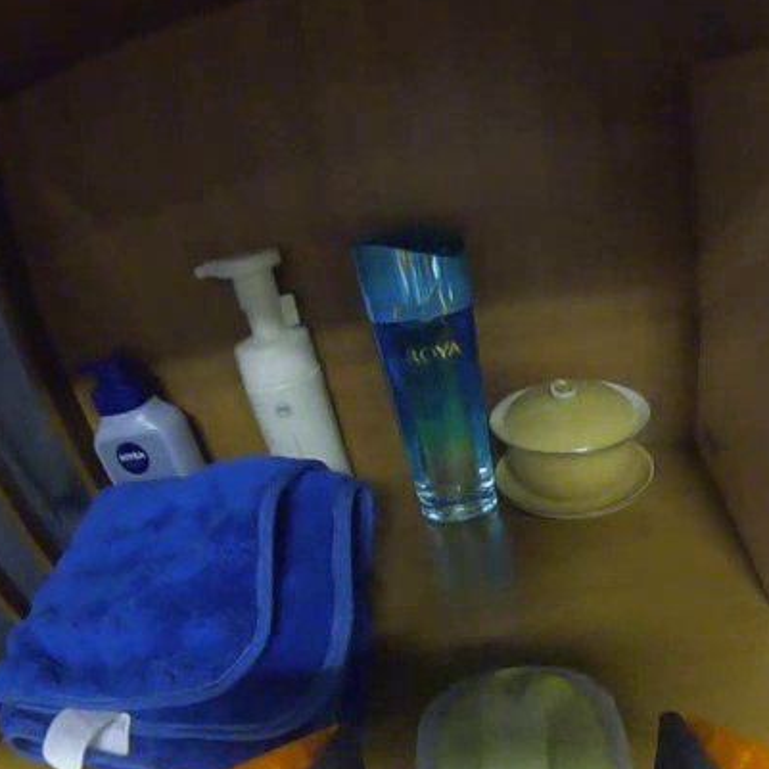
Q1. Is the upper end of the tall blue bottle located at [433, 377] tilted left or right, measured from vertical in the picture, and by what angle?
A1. 10° left

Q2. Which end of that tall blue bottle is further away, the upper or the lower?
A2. lower

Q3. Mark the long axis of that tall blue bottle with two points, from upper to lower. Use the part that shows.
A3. [407, 232] and [460, 522]

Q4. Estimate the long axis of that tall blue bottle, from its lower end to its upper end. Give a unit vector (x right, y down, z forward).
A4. [-0.19, -0.89, -0.42]

